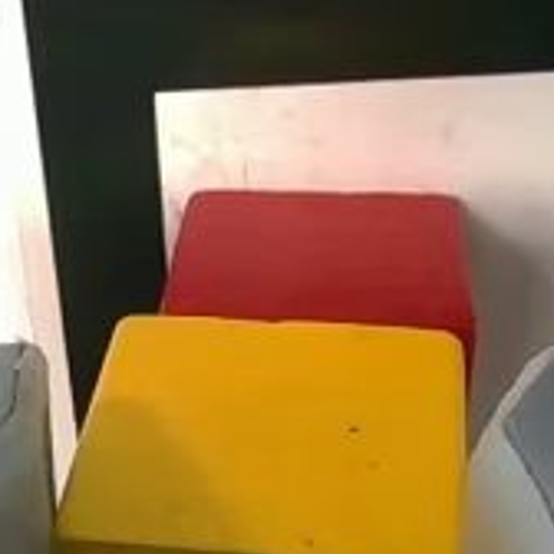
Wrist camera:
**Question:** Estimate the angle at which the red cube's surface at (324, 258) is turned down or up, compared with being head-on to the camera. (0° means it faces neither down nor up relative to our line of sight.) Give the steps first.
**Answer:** Normal (right, down, forward): x=0.02, y=-0.91, z=-0.41
Result: up by 66°

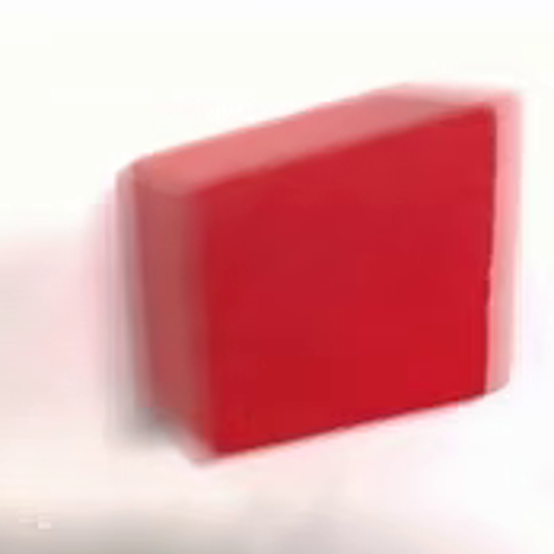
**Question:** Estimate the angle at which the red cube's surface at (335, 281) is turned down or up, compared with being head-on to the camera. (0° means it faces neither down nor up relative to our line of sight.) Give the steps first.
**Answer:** Normal (right, down, forward): x=0.28, y=0.18, z=-0.94
Result: down by 11°

